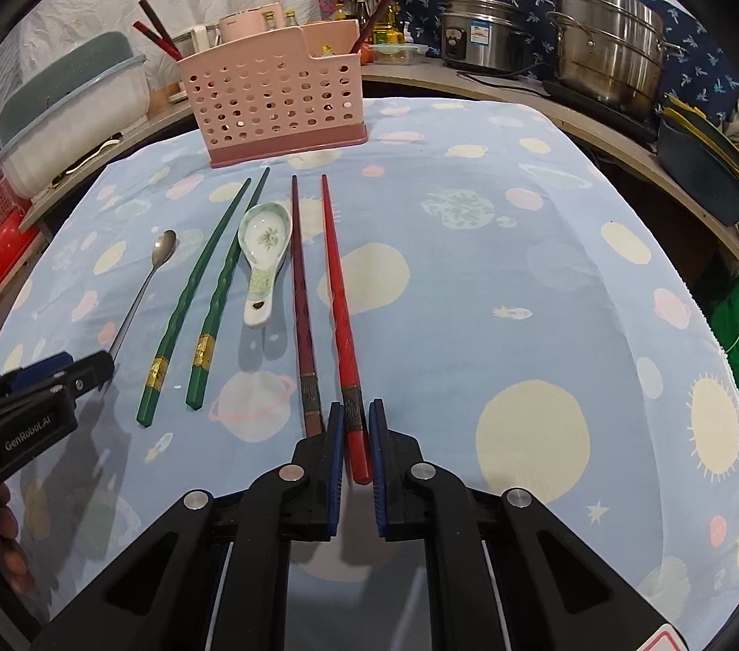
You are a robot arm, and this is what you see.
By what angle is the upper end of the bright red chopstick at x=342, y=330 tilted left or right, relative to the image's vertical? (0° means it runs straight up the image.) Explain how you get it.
Ends: upper x=323, y=175; lower x=364, y=485
Result: Left by 8°
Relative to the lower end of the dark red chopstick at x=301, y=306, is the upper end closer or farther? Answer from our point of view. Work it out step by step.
Ends: upper x=294, y=176; lower x=315, y=437
Axis, lower to upper (right, down, forward): (-0.20, -0.79, 0.58)
Result: Farther
